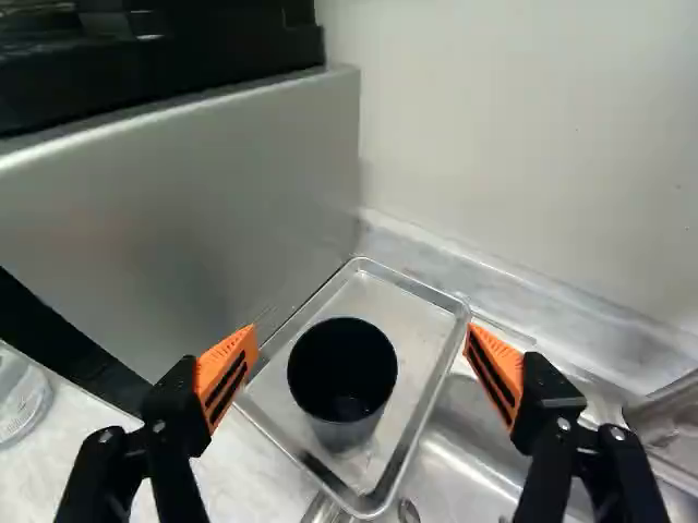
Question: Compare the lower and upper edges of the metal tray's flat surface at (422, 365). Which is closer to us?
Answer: the lower edge

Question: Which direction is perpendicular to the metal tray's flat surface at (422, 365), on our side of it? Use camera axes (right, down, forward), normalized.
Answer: (0.00, -0.75, -0.66)

